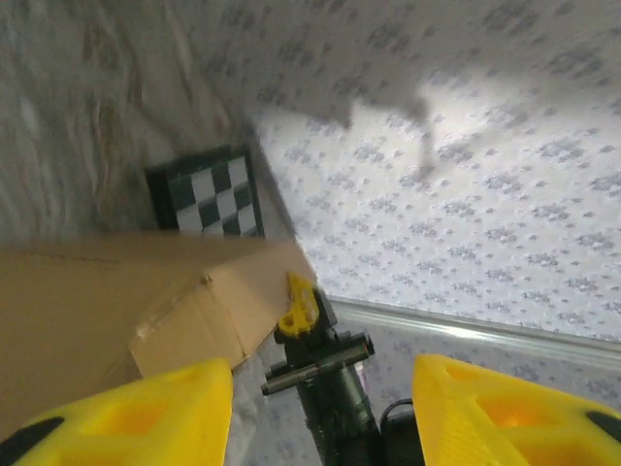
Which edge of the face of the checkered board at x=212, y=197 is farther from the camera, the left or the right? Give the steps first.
Normal (right, down, forward): (0.87, 0.08, -0.48)
Result: The right edge

